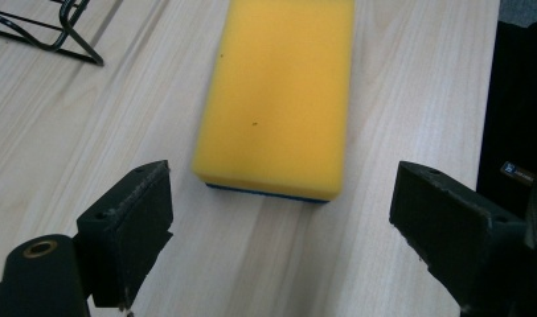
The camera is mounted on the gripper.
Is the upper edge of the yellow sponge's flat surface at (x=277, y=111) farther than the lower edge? yep
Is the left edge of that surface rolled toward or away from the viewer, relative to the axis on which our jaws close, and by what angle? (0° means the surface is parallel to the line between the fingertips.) 3° away
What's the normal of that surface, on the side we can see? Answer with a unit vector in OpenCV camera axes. x=-0.02, y=-0.29, z=-0.96
